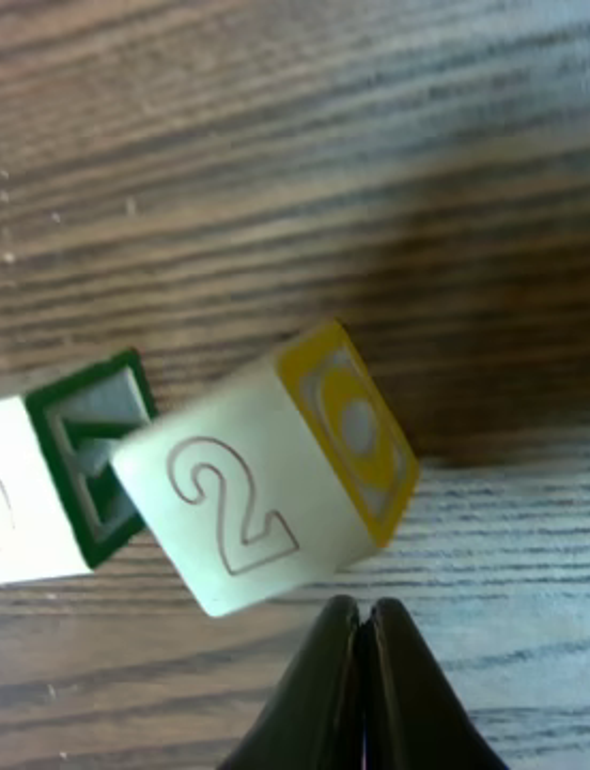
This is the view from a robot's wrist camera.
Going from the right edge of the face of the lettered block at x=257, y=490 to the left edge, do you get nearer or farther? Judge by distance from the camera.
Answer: farther
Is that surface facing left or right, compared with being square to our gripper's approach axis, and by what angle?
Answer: left by 7°
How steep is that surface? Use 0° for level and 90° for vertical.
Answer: 9°
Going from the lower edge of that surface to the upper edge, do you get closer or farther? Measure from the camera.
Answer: closer
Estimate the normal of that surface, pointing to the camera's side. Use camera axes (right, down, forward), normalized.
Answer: x=-0.22, y=0.22, z=-0.95
